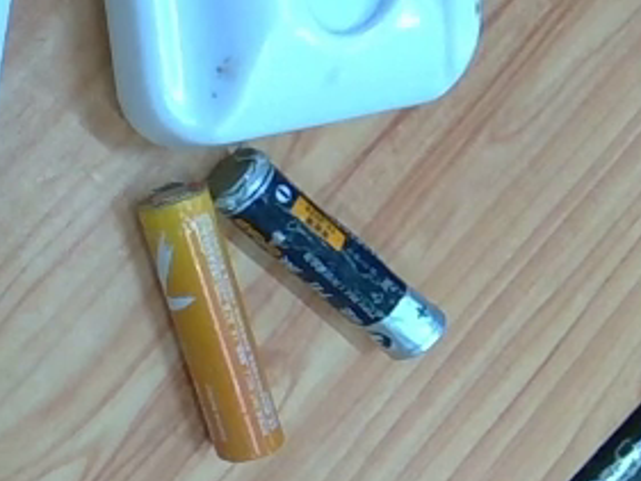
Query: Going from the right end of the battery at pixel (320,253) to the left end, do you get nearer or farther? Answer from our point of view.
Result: Nearer
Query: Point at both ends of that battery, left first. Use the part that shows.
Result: (217,165) and (431,347)
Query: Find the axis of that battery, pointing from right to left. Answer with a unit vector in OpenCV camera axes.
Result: (-0.62, -0.59, -0.51)
